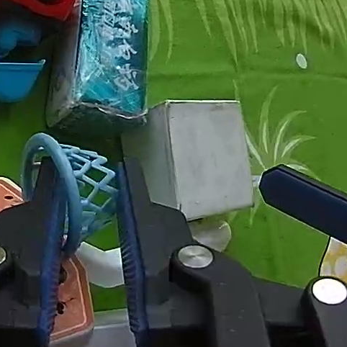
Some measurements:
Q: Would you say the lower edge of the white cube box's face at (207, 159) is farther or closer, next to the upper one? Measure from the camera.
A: Closer.
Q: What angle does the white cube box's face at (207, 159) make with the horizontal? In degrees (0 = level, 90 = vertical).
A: 7 degrees.
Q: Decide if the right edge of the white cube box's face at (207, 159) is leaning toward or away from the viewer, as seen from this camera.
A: Away.
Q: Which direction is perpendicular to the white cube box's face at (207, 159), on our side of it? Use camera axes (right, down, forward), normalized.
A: [0.55, -0.28, -0.79]
